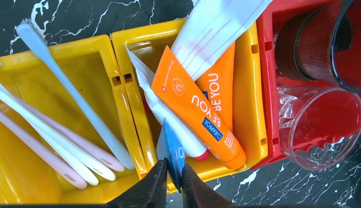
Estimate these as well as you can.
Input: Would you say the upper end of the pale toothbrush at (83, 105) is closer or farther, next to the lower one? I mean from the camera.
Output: Closer
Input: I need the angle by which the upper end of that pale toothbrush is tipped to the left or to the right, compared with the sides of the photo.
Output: To the left by 38 deg
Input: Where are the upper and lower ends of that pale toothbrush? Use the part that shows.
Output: (19, 23) and (133, 168)
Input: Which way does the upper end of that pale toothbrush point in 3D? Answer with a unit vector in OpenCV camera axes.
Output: x=-0.23, y=-0.71, z=-0.66
